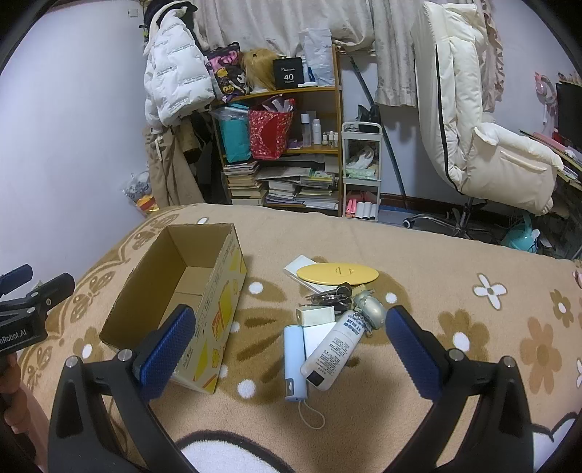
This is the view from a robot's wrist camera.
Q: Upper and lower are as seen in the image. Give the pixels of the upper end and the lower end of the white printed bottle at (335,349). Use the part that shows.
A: (358,314) and (310,384)
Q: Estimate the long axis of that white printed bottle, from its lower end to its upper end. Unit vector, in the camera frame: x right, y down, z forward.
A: (0.57, -0.30, 0.77)
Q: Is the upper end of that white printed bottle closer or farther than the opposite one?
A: Farther
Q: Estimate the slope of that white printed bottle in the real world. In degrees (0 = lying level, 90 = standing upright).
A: 16 degrees
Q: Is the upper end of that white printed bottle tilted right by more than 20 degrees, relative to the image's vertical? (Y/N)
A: Y
